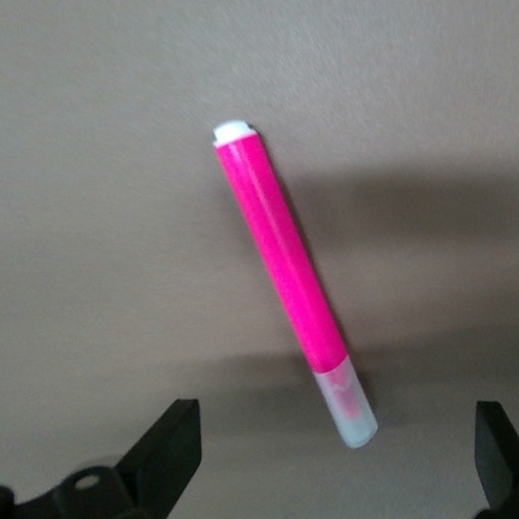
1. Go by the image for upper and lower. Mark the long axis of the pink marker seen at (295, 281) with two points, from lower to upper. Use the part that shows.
(363, 444) and (229, 121)
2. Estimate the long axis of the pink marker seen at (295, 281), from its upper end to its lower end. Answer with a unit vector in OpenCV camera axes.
[0.38, 0.90, 0.22]
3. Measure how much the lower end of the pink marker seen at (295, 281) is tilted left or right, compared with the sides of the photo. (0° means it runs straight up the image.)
23 degrees right
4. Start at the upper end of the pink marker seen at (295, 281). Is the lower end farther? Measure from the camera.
Yep
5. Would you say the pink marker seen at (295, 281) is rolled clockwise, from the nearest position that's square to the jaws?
Nope
